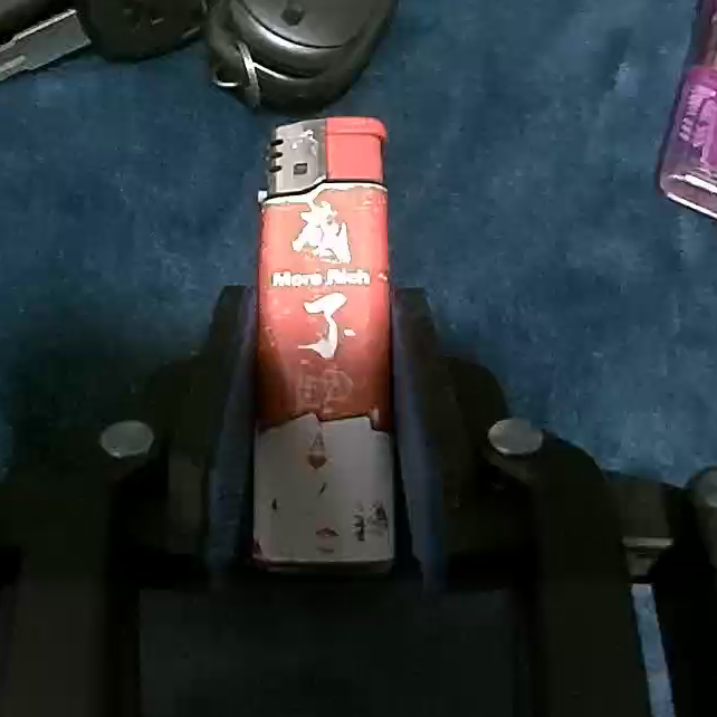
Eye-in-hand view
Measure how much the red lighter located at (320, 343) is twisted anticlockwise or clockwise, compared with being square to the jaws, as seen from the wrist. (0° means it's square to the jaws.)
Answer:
anticlockwise by 1°
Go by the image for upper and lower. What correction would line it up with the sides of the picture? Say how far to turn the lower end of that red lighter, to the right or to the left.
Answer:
turn it to the left by 1°
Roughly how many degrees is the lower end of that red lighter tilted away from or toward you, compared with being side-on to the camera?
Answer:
toward me by 11°
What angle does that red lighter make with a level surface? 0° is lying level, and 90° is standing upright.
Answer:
1°
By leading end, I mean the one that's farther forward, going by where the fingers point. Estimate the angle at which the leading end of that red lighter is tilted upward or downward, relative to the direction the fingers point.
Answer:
upward by 48°
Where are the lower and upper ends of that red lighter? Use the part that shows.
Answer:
(323, 567) and (318, 117)
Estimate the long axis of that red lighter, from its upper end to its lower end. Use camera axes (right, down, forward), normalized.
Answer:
[0.03, 0.99, -0.15]
